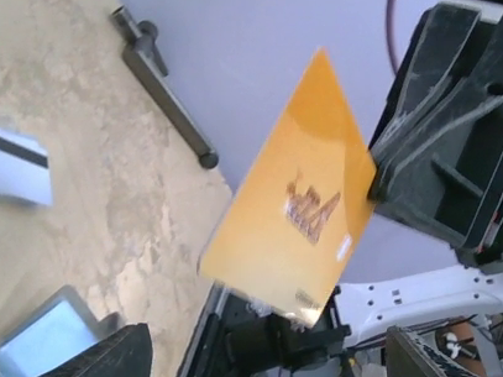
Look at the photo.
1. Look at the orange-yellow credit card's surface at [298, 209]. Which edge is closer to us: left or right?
Left
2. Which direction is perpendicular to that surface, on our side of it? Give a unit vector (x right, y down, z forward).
[0.79, 0.32, -0.53]
